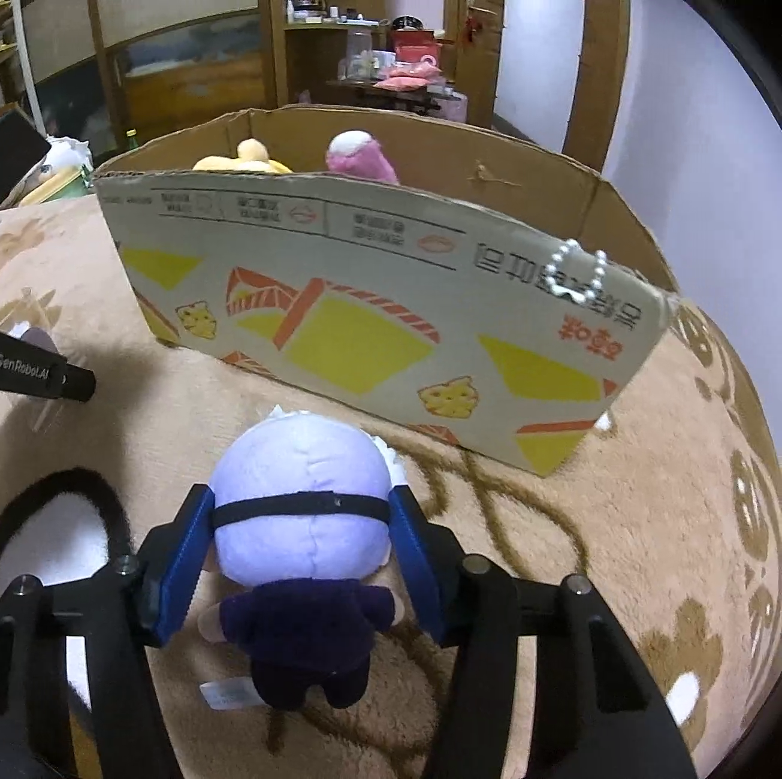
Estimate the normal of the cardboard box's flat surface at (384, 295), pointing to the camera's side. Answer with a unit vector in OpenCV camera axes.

x=-0.31, y=0.73, z=-0.62

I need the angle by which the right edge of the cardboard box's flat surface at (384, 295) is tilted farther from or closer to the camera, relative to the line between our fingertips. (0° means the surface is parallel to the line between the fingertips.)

closer by 26 deg

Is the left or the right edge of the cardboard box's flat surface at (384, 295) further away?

left

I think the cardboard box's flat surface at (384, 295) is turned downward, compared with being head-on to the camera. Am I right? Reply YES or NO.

YES

